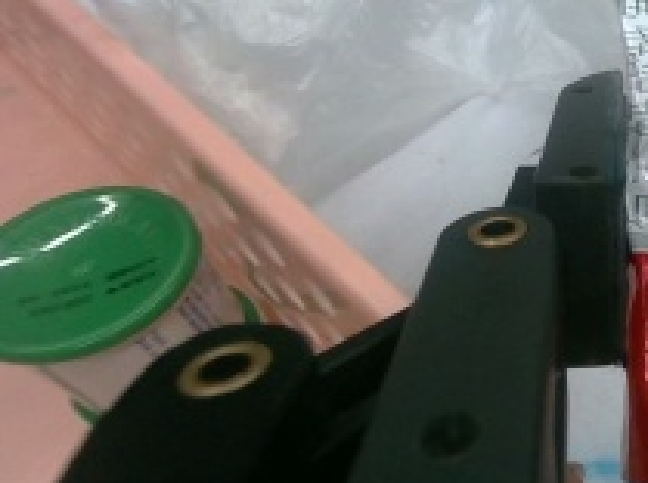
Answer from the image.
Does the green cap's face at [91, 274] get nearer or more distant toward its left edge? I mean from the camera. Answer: more distant
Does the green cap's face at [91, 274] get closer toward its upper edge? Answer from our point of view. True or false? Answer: false
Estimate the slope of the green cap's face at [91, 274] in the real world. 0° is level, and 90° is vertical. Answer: 3°
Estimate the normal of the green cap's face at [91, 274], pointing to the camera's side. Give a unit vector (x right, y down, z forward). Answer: (-0.25, -0.49, -0.84)
